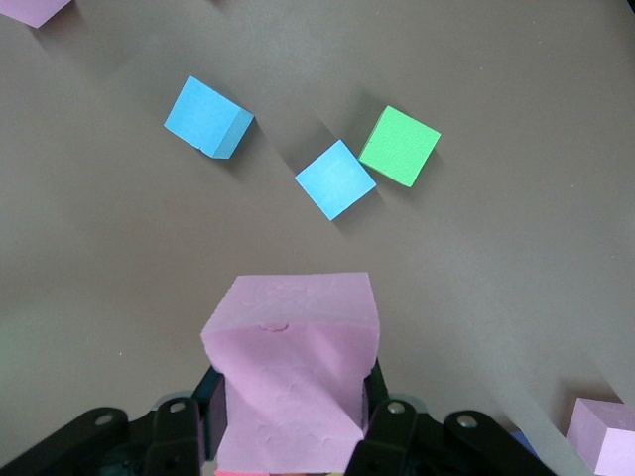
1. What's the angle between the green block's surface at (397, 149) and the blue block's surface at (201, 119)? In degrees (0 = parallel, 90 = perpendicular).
2°
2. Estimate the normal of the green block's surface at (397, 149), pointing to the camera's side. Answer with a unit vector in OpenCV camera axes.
[-0.07, 0.22, -0.97]
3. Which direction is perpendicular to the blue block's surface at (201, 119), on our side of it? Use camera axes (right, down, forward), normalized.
[-0.07, 0.19, -0.98]
